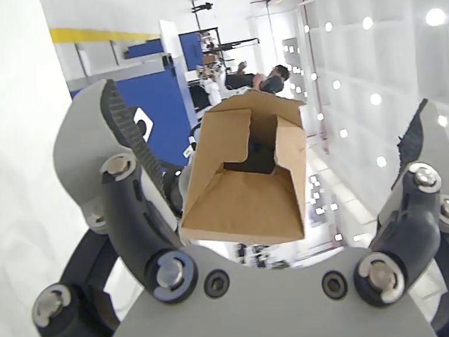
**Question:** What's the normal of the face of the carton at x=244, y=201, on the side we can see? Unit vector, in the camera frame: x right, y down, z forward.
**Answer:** x=0.05, y=-0.24, z=-0.97

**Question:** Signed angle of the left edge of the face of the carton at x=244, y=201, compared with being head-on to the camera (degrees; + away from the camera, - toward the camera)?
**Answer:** -6

